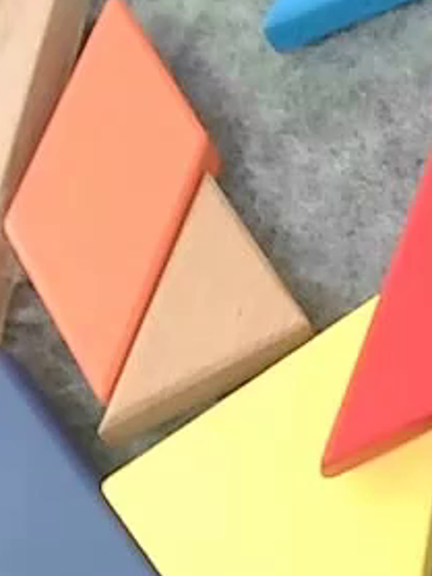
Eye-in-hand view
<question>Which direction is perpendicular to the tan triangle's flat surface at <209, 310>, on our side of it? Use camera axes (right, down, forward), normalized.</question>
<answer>(-0.32, -0.41, -0.85)</answer>
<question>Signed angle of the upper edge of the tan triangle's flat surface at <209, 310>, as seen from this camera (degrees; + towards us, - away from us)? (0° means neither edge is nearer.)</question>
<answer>-25</answer>
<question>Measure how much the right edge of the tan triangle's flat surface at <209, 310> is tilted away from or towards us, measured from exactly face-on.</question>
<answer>21 degrees towards us</answer>
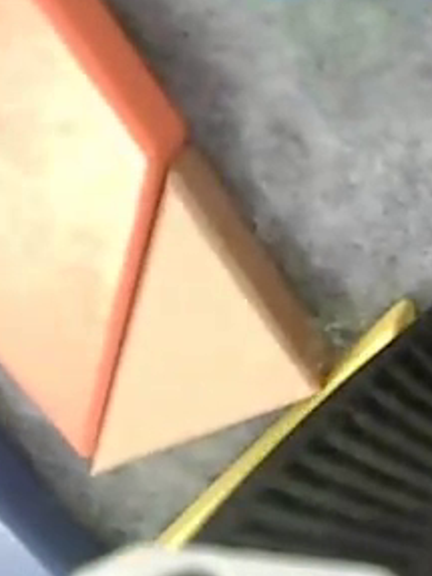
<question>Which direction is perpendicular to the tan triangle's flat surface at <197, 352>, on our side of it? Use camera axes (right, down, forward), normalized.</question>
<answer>(-0.36, 0.52, -0.77)</answer>
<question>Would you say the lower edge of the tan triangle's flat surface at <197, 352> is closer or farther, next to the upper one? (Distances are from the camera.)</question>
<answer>farther</answer>
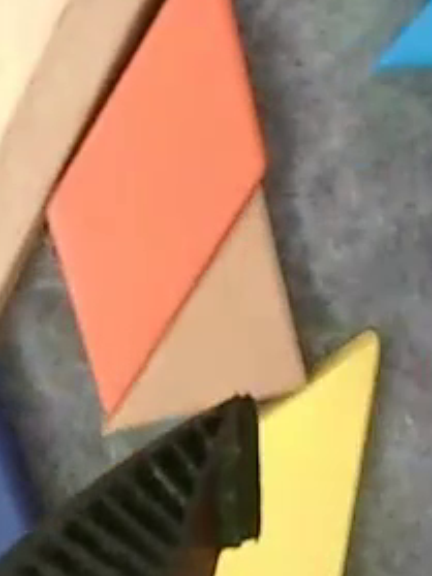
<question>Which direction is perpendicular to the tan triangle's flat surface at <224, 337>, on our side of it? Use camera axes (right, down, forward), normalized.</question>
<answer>(-0.03, 0.22, -0.98)</answer>
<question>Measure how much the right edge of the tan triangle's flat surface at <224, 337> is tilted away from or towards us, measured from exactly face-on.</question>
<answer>1 degree towards us</answer>
